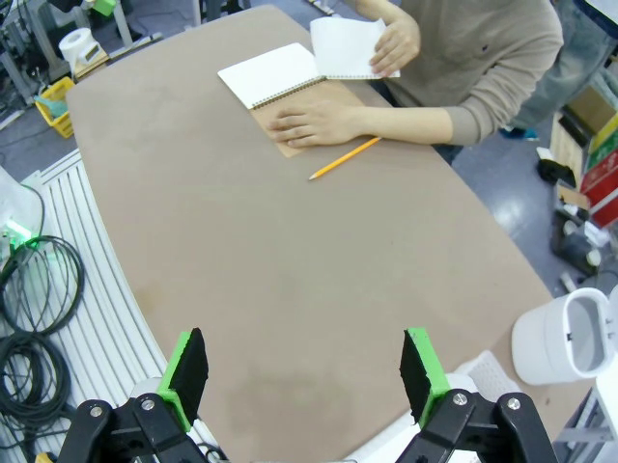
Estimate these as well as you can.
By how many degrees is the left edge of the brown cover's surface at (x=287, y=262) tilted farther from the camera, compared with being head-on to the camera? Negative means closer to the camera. -1
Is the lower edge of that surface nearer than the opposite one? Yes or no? Yes.
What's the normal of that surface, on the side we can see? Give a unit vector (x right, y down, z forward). [0.07, -0.41, -0.91]
